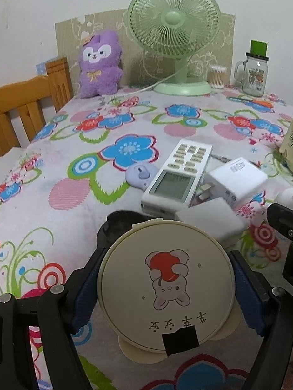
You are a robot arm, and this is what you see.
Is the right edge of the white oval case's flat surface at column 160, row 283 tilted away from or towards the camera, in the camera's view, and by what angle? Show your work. Normal (right, down, forward): (0.02, -0.45, -0.89)
Result: 5 deg away from the camera
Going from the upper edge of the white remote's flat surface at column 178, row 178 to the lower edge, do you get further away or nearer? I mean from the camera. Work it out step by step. Normal (right, down, forward): (-0.09, -0.70, -0.71)
Result: Nearer
